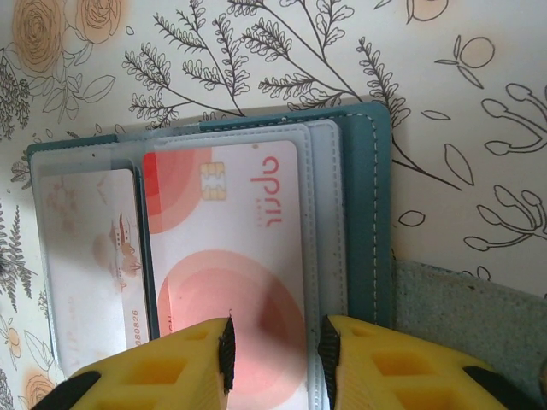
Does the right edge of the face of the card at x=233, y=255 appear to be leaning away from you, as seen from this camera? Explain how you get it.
Normal (right, down, forward): x=-0.37, y=0.14, z=-0.92
Result: nope
